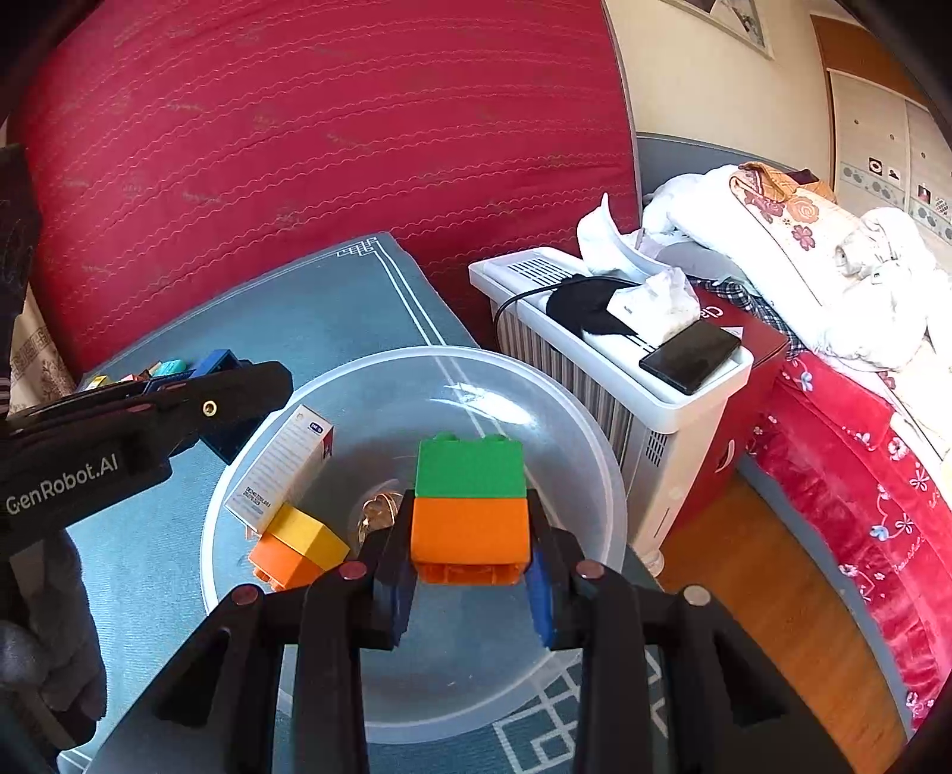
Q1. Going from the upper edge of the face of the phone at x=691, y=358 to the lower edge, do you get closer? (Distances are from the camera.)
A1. Yes.

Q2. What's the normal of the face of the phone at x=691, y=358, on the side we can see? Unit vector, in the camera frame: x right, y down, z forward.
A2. [-0.12, -0.73, -0.67]

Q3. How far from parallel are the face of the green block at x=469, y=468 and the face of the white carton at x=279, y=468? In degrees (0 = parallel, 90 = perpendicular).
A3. 21 degrees.

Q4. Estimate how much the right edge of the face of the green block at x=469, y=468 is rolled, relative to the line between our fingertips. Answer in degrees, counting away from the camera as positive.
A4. -1

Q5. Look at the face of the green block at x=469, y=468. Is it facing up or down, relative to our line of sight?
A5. Up.

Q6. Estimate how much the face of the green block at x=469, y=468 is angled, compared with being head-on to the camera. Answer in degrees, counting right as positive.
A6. -1

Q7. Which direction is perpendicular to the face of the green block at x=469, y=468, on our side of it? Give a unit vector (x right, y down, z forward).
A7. [0.01, -0.64, -0.77]

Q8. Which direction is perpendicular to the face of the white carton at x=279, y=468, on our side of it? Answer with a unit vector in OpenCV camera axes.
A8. [0.35, -0.53, -0.77]

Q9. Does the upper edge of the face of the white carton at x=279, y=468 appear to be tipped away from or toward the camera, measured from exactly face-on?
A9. Away.

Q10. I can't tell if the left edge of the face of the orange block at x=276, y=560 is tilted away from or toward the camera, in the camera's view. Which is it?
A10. Away.

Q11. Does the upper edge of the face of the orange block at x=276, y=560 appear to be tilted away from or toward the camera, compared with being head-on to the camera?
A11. Away.

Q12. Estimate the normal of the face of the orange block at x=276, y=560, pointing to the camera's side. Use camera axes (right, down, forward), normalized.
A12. [-0.12, -0.69, -0.72]

